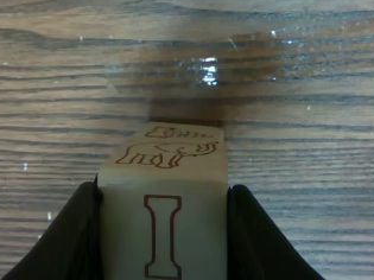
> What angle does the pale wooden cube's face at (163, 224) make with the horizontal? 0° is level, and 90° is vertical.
5°
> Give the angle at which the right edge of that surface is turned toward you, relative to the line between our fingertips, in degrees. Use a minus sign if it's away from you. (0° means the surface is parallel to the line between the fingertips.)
5
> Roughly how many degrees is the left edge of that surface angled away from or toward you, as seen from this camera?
7° away
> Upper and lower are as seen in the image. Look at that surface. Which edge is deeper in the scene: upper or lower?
lower
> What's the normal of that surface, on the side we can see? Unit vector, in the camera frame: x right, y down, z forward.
[-0.06, 0.16, -0.99]
